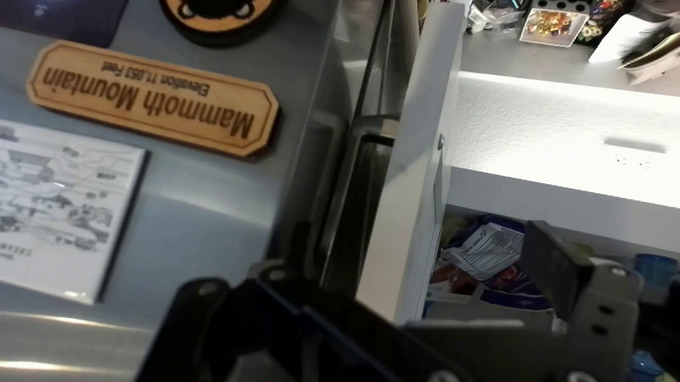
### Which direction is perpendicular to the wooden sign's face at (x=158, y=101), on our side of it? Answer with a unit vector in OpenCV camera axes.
(-0.09, -0.21, -0.97)

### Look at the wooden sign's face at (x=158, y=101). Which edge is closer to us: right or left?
the right edge

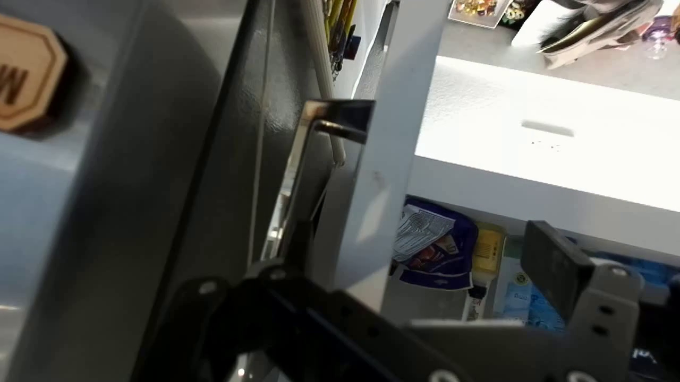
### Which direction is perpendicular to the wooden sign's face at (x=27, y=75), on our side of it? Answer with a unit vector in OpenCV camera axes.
(0.05, -0.16, -0.99)

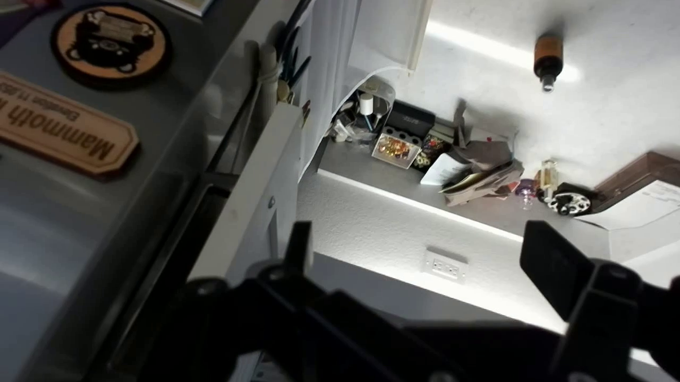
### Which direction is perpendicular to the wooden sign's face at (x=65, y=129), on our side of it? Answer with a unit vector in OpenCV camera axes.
(0.26, -0.41, -0.88)

